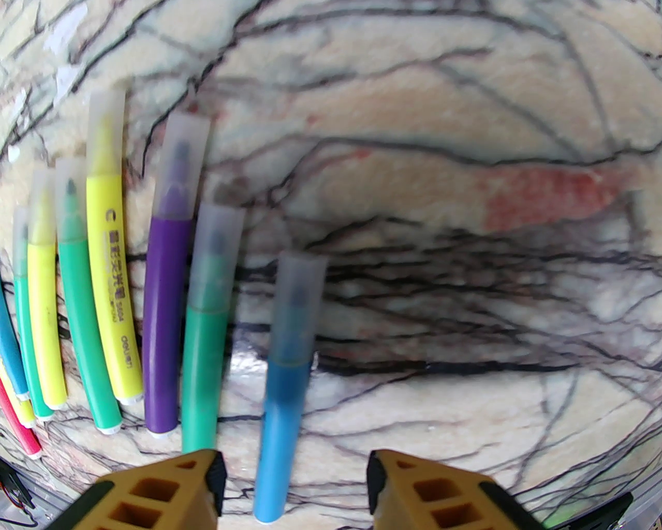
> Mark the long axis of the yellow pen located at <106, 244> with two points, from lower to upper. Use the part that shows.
<133, 403> and <109, 84>
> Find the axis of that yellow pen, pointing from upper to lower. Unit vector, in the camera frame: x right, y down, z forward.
(0.02, 0.99, 0.15)
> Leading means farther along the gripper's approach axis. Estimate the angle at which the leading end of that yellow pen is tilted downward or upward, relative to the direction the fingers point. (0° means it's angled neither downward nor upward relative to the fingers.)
Upward by 72 deg
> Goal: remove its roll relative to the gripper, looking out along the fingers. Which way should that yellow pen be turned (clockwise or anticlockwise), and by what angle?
Turn it clockwise by 1 deg
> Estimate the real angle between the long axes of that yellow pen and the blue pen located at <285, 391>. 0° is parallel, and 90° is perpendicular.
9 deg
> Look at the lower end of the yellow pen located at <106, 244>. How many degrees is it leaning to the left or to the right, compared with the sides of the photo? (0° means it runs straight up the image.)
To the right by 4 deg
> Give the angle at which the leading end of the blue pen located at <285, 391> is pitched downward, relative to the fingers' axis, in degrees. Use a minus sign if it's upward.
-75
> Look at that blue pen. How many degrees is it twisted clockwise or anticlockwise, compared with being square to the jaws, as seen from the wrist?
Clockwise by 8 deg
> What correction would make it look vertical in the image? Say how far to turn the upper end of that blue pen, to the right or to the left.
Turn it to the left by 7 deg
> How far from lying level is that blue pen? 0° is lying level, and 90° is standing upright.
1 deg
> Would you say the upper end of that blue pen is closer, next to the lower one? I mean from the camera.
Yes
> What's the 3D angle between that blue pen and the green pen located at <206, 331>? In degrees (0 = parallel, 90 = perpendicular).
4 deg
